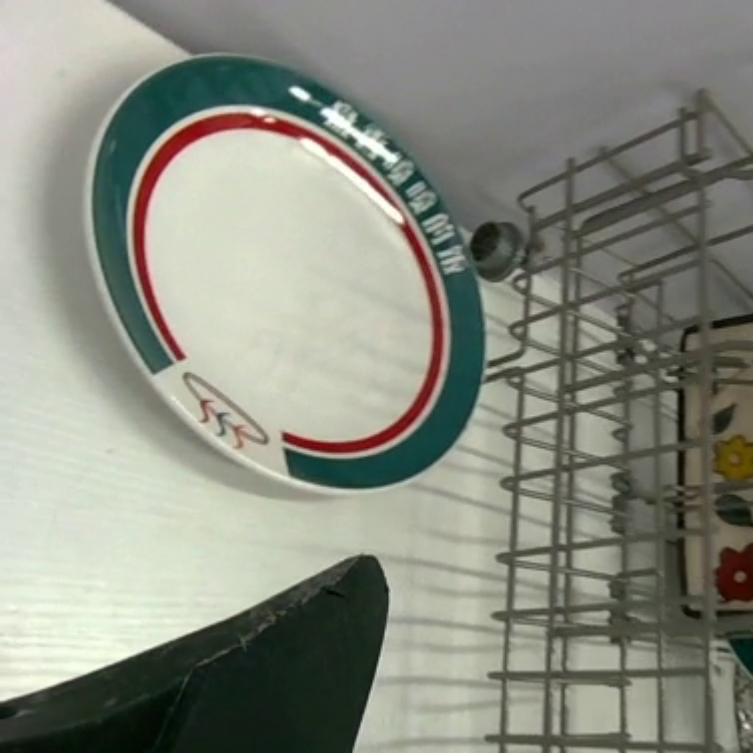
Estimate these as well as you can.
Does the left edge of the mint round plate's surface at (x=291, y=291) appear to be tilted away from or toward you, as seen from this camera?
Toward me

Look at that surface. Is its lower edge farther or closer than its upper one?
Closer

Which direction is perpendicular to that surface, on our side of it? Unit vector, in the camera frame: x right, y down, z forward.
[0.60, -0.26, -0.75]

